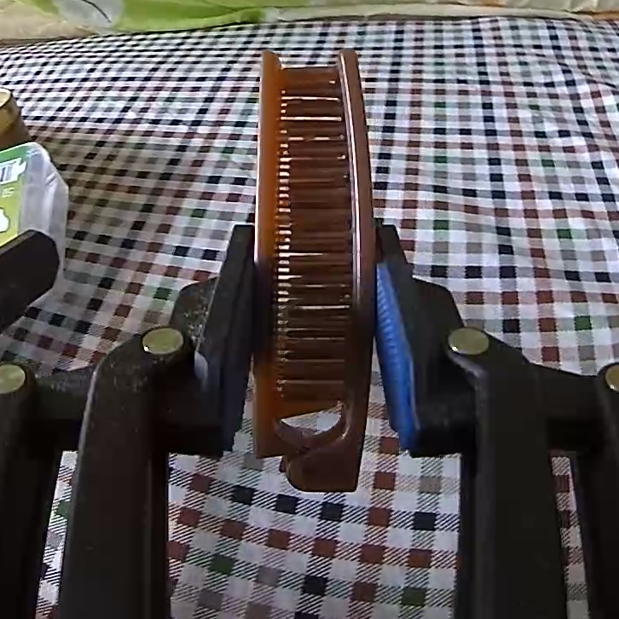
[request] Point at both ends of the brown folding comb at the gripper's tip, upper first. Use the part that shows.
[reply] (x=315, y=51) and (x=312, y=491)
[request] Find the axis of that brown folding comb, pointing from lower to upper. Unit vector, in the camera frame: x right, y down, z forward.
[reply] x=0.01, y=-1.00, z=-0.05
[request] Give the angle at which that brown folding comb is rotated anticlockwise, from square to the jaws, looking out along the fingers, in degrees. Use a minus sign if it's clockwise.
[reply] 0
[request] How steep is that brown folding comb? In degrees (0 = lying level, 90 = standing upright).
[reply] 38°
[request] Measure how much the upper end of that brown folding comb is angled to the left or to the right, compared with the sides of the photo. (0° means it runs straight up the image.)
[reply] 0°
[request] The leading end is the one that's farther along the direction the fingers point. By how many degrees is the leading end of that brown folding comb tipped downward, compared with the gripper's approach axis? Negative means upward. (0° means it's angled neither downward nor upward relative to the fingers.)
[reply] -56
